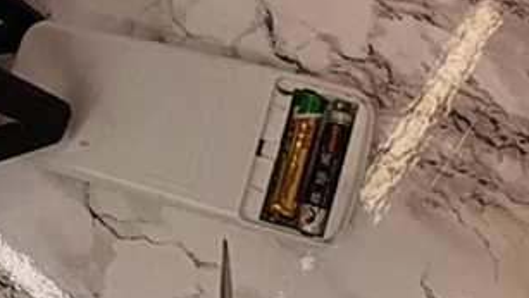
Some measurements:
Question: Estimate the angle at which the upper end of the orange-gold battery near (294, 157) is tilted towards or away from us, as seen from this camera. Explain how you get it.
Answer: Ends: upper (310, 91); lower (276, 223)
Axis, lower to upper (right, down, forward): [0.25, -0.96, 0.10]
Result: 6 degrees away

